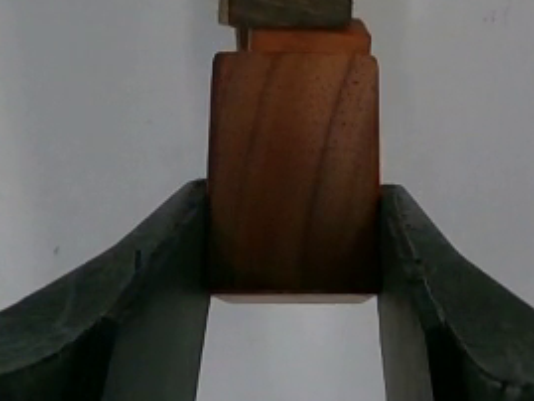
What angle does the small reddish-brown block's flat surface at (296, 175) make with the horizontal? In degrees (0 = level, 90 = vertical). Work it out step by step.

Normal (right, down, forward): x=-0.04, y=0.00, z=-1.00
Up: x=0.05, y=0.51, z=-0.86
Result: 31 degrees

